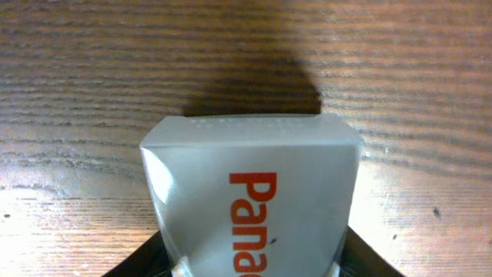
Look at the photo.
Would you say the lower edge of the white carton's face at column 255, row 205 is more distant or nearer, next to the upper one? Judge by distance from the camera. More distant.
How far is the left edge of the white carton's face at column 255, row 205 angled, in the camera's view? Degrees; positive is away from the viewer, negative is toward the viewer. -2
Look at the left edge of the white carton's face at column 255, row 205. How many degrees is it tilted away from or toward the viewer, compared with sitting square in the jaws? 0°.
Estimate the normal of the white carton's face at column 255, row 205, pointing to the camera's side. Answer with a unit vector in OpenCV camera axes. [0.00, 0.33, -0.94]
